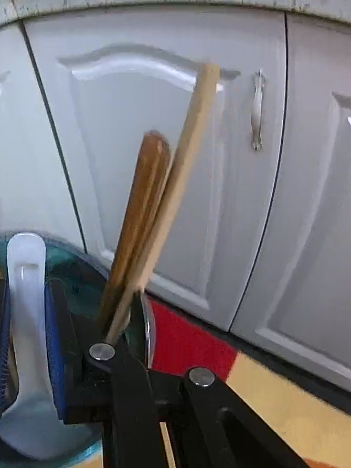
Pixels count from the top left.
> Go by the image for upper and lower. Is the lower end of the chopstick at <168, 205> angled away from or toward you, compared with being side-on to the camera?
away from me
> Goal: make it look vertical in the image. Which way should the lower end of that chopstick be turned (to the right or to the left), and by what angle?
turn it 21° to the right
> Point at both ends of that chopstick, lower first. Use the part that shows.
<105, 341> and <212, 63>
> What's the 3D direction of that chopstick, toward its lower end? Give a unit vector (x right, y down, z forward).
x=-0.37, y=0.81, z=0.46
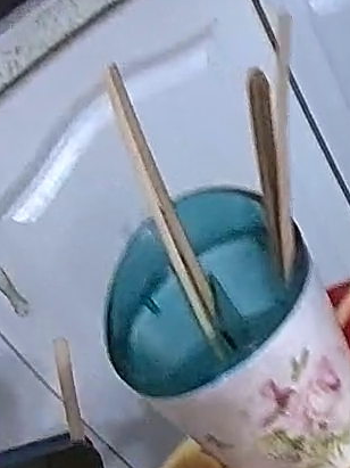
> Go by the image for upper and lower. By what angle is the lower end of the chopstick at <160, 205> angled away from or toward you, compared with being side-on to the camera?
5° toward me
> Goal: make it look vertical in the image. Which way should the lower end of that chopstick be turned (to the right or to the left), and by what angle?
turn it 22° to the left
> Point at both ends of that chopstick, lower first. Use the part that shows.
<222, 342> and <108, 65>
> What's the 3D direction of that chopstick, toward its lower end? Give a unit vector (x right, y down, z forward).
x=0.42, y=0.91, z=-0.04
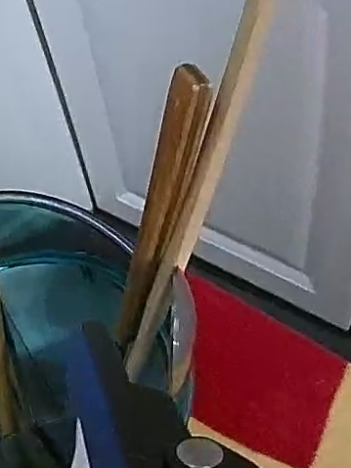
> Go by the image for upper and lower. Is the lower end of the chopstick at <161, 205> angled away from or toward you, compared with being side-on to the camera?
away from me
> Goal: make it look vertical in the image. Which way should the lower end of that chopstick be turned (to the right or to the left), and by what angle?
turn it 16° to the right
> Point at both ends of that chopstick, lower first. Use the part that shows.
<119, 342> and <196, 66>
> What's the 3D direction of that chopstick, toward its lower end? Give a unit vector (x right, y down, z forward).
x=-0.22, y=0.68, z=0.70
